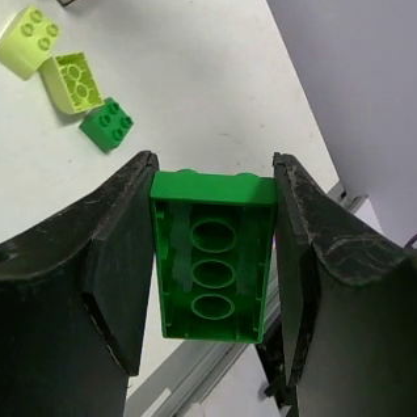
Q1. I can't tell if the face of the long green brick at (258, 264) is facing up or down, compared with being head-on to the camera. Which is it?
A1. down

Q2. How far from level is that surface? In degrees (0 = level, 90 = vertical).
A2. 73 degrees

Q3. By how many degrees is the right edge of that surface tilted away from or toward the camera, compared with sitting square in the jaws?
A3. toward by 1 degree

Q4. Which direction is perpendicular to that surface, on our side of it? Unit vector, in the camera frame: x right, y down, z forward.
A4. x=-0.07, y=0.65, z=-0.76

